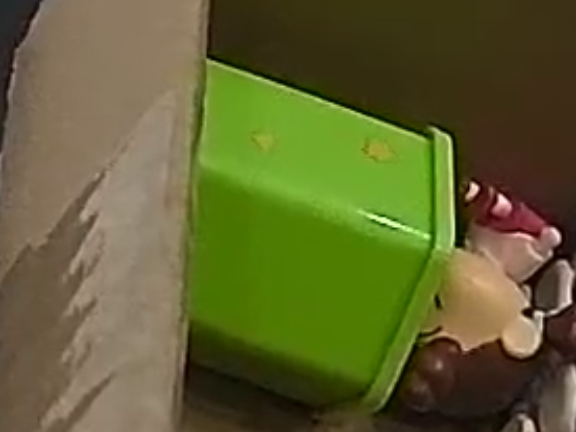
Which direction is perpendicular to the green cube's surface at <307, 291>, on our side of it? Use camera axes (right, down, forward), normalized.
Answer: [0.08, 0.33, -0.94]
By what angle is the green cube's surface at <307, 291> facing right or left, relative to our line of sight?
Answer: 6° right
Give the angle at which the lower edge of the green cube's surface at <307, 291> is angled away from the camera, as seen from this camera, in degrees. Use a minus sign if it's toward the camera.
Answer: 22
